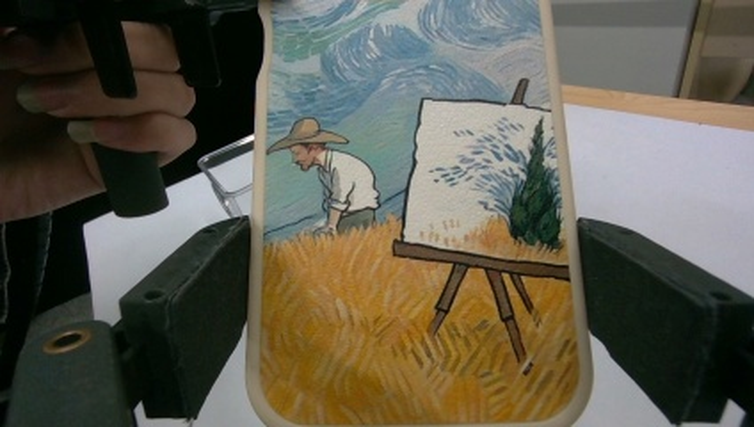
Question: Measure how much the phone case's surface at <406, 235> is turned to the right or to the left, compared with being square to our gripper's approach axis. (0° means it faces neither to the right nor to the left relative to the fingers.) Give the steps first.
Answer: Normal (right, down, forward): x=-0.04, y=-0.21, z=-0.98
Fingers: x=-0.01, y=-0.31, z=0.95
Result: left by 3°

